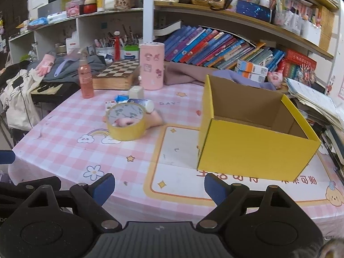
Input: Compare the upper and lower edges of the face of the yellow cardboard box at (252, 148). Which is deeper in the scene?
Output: the lower edge
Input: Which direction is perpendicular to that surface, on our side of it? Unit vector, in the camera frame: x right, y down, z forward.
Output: [-0.15, 0.60, -0.78]
